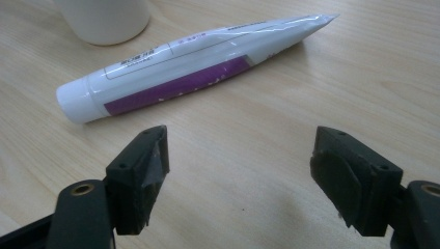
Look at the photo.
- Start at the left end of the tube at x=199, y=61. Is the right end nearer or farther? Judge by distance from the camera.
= farther
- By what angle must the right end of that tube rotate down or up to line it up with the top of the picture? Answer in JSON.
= {"turn": "down", "degrees": 19}
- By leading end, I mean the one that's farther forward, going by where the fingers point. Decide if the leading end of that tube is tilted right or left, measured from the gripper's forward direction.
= right
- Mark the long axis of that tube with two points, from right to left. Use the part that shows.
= x=336, y=14 and x=62, y=109
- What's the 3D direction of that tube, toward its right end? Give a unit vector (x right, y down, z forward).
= [0.92, -0.36, 0.16]
